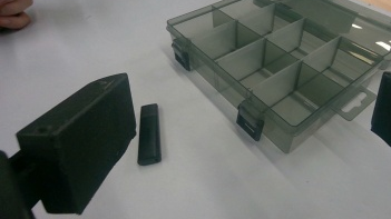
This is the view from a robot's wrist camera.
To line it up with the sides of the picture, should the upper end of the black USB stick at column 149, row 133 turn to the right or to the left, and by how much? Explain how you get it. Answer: Ends: upper column 150, row 103; lower column 148, row 164
Result: turn it left by 1°
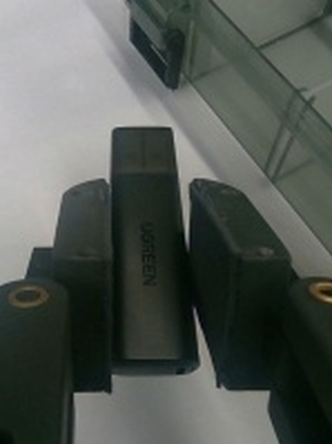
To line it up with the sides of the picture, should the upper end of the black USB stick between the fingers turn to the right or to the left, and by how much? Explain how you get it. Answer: Ends: upper column 140, row 126; lower column 160, row 374
Result: turn it right by 4°
